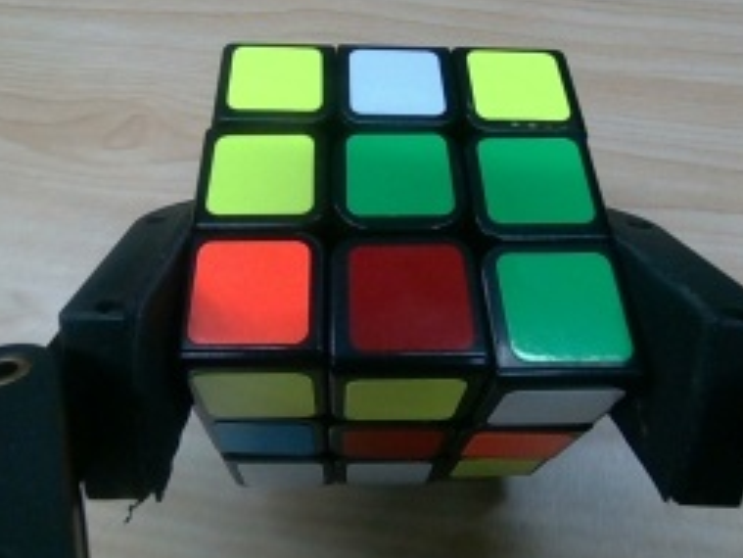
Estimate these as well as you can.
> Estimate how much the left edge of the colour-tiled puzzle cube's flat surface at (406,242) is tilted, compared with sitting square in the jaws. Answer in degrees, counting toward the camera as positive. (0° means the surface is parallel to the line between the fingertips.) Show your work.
Normal (right, down, forward): [0.08, -0.41, -0.91]
Line between the fingertips: [1.00, 0.00, 0.08]
Result: 1
